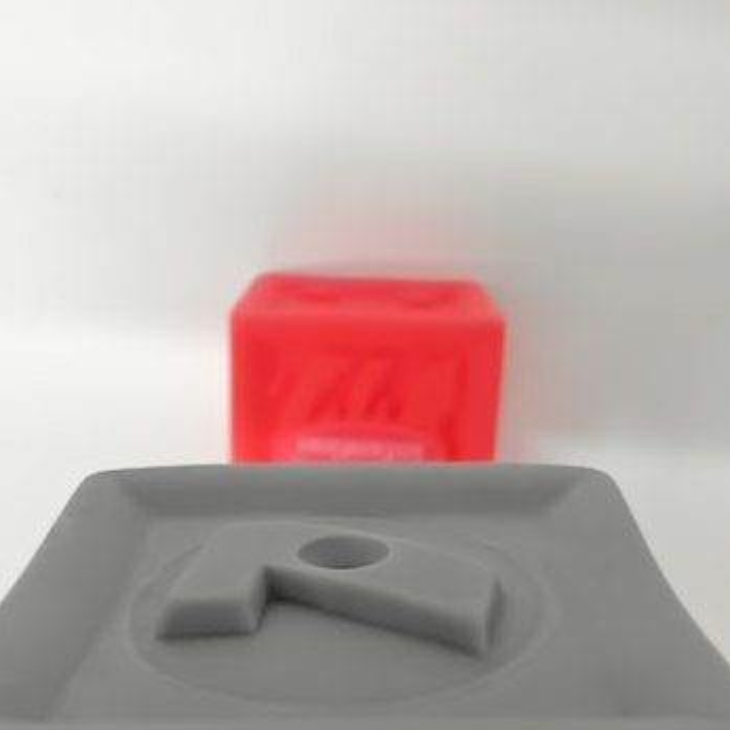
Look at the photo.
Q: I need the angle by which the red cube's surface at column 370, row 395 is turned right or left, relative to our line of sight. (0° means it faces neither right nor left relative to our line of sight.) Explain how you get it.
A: Normal (right, down, forward): x=-0.01, y=0.20, z=-0.98
Result: 0°
